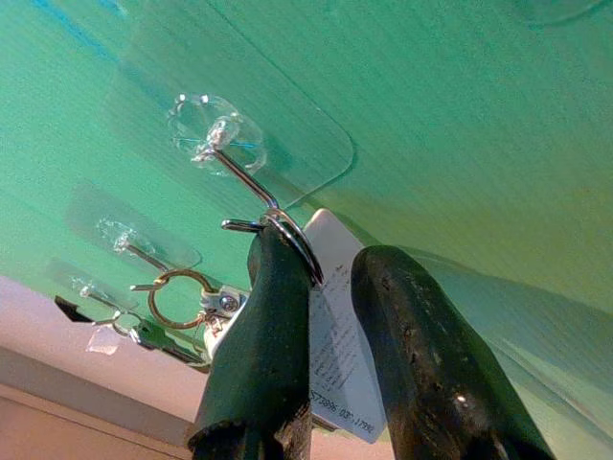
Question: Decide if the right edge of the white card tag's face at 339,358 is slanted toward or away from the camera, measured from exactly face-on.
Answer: away

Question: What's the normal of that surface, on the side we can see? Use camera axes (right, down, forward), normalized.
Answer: (0.43, -0.24, -0.87)

